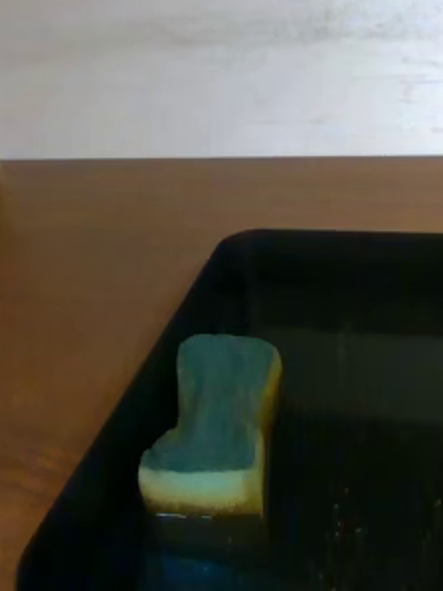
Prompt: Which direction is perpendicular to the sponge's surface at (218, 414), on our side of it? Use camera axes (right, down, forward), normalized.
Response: x=-0.13, y=-0.77, z=-0.62

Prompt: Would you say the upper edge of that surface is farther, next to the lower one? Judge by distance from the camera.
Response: Yes

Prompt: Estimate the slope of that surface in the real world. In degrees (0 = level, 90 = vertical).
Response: 5°

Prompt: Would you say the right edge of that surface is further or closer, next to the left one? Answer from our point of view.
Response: Closer

